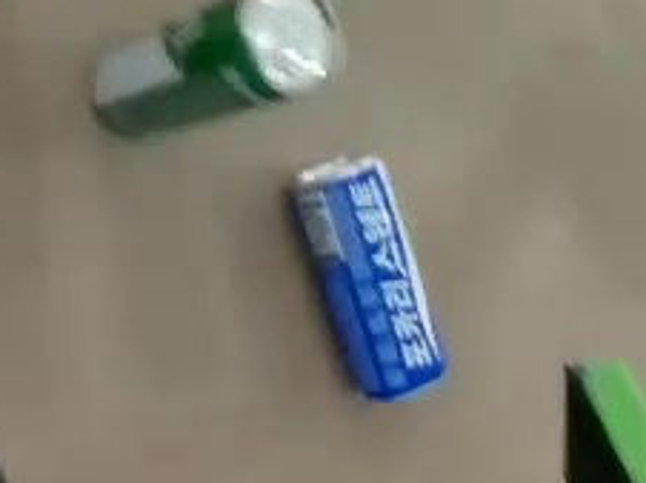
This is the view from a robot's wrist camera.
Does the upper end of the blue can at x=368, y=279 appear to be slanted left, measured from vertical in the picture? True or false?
True.

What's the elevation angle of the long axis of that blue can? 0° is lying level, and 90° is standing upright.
1 degree.

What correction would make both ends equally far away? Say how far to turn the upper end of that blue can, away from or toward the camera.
Turn it 12 degrees away from the camera.

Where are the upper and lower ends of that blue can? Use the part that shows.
x=331, y=163 and x=404, y=396

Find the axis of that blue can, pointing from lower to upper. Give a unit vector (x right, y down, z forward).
x=-0.30, y=-0.94, z=-0.16

